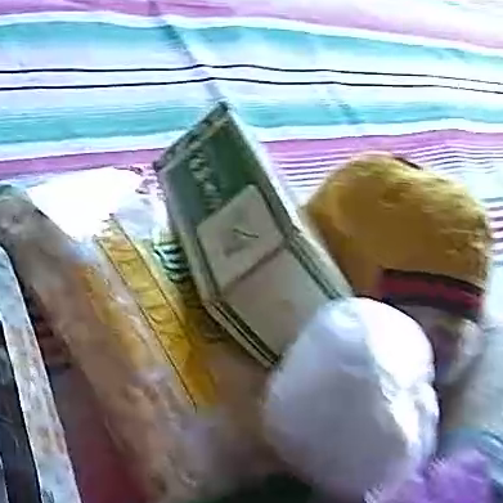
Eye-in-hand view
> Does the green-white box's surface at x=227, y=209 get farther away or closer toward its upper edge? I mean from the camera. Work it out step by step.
Normal (right, down, forward): [-0.52, -0.52, -0.68]
Result: Farther away
